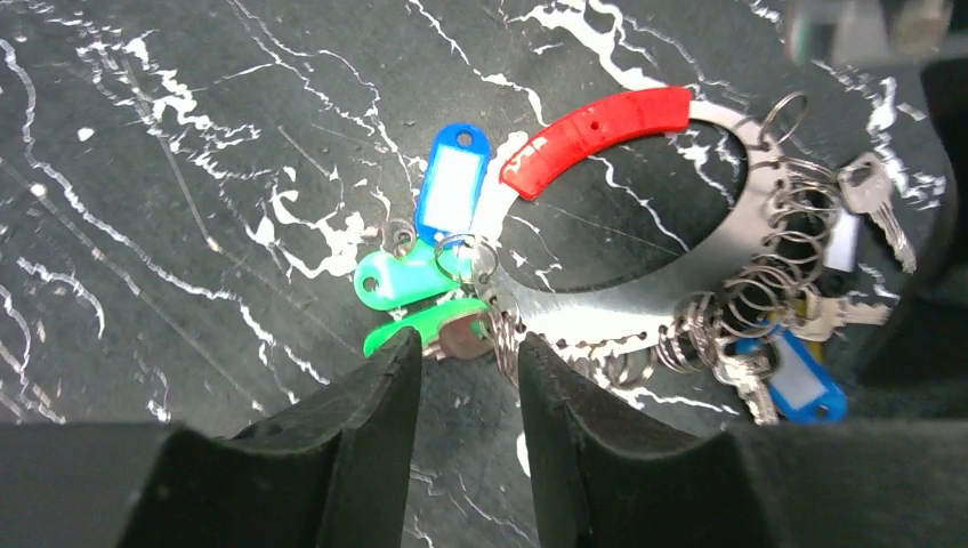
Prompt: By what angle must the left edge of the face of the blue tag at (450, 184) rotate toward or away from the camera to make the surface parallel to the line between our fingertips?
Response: Turn it away from the camera by 4°

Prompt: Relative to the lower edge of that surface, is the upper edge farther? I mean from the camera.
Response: Yes

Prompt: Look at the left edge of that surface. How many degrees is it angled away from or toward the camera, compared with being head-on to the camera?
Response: Toward the camera by 2°

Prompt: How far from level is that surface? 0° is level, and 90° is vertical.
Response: 5°

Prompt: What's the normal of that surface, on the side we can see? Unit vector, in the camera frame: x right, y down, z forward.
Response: [0.10, -0.07, -0.99]

